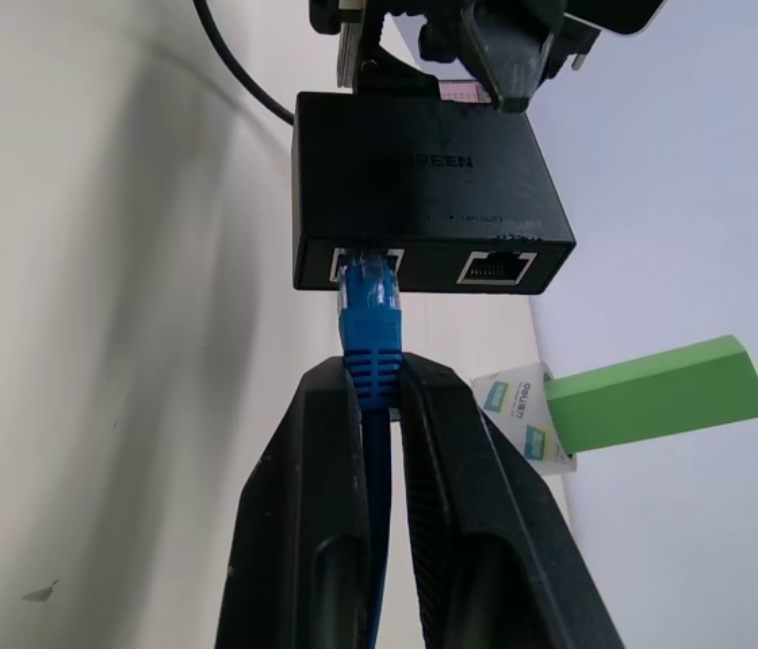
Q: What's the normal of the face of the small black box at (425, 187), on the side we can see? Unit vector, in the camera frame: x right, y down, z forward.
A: x=0.18, y=-0.53, z=-0.83
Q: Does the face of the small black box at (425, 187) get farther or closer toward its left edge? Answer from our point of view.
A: Closer
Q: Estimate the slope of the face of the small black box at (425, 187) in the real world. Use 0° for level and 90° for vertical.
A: 51 degrees
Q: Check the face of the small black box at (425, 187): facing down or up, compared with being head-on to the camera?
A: Up
